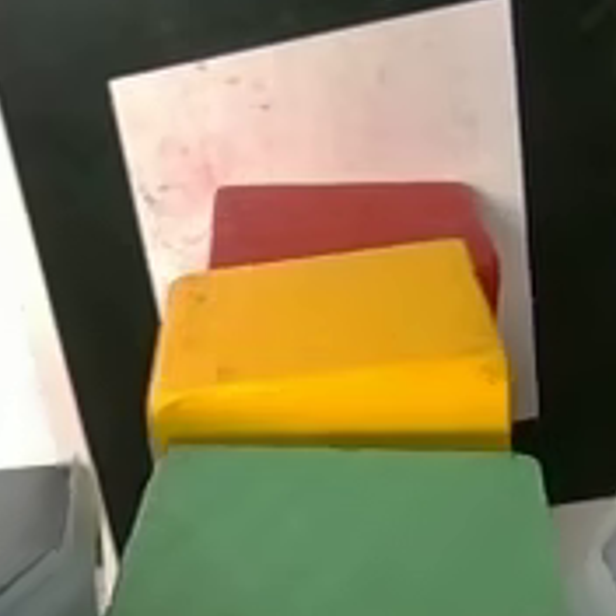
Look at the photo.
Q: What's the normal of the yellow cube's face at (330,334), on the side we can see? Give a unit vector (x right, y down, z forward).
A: [-0.08, -0.90, -0.42]
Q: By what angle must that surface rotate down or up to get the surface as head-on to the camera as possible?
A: Turn it 64° down
